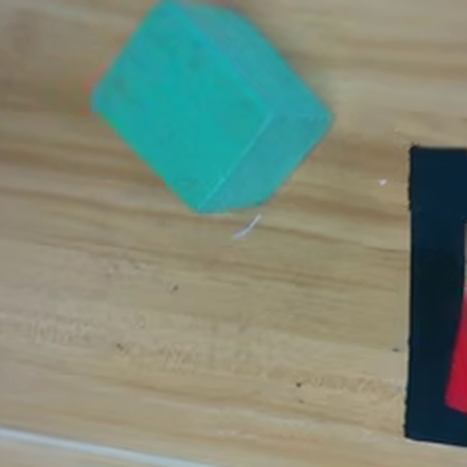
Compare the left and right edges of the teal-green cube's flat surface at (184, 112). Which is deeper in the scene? Left.
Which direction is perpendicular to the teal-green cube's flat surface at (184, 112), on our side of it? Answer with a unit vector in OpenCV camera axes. x=-0.50, y=0.14, z=-0.86
